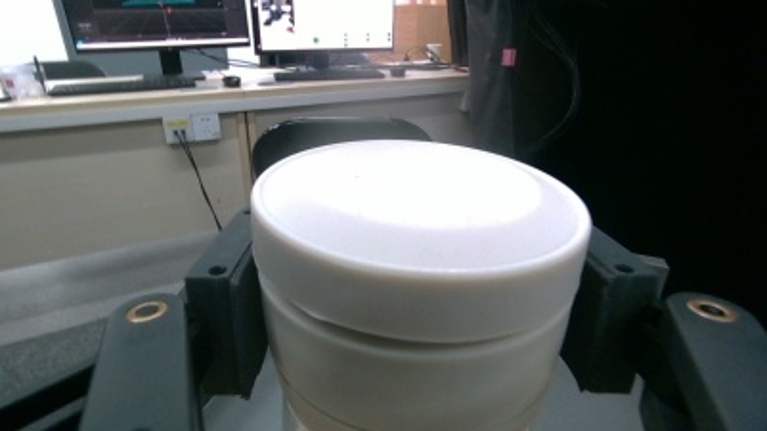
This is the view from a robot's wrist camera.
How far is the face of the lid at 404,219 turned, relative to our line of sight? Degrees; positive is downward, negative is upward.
-60
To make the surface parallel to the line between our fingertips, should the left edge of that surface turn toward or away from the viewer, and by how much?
Turn it away from the viewer by 1°.
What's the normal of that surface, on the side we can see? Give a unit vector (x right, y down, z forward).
[0.05, -0.86, -0.50]
